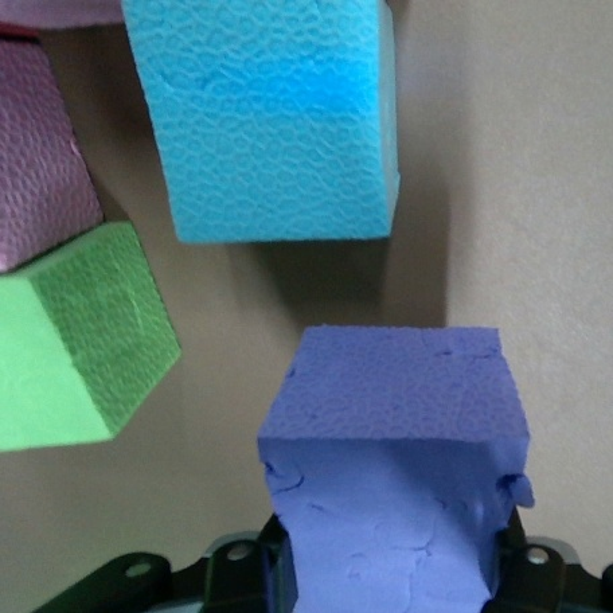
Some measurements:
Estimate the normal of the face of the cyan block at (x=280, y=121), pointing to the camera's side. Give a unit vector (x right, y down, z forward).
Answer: x=-0.21, y=0.41, z=-0.89
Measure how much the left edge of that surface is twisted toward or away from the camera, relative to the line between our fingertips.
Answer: 0°
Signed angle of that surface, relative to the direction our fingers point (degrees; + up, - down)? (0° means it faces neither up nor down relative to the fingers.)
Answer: -22
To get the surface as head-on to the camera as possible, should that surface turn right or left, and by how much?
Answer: turn it right by 15°
